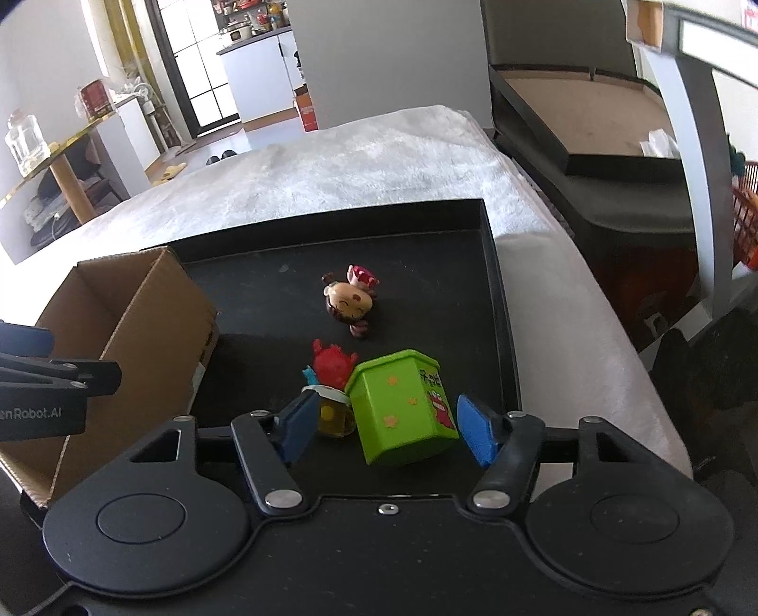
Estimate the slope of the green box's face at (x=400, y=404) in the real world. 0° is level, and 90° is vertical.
8 deg.
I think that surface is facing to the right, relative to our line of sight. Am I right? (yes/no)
No.
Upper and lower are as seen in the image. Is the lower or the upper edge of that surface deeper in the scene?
Upper.
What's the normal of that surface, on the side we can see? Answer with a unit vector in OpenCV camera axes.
[-0.19, -0.55, -0.81]
